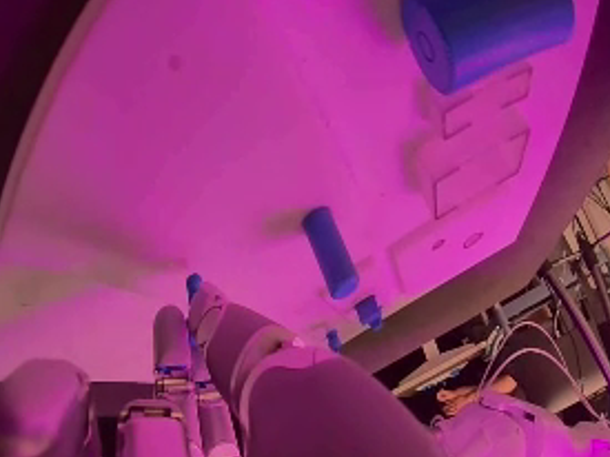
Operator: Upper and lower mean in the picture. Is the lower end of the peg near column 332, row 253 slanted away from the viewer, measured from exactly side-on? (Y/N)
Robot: N
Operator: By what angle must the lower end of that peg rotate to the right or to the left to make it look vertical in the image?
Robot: Turn it left by 23 deg
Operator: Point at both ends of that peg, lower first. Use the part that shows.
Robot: column 349, row 296 and column 313, row 210
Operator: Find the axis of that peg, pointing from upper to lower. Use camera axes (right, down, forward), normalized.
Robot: [0.36, 0.71, -0.61]
